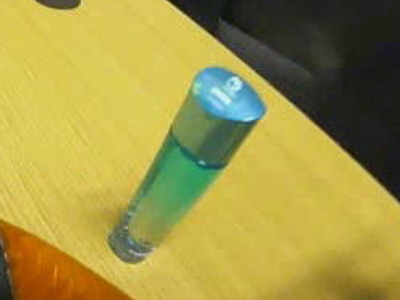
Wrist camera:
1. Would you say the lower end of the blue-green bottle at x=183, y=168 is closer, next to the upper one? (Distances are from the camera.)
Nope
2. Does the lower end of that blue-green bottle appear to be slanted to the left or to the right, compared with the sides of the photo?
Left
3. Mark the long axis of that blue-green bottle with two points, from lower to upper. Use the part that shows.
x=119, y=258 and x=238, y=74
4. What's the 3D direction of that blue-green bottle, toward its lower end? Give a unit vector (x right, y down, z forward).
x=-0.35, y=0.64, z=0.68
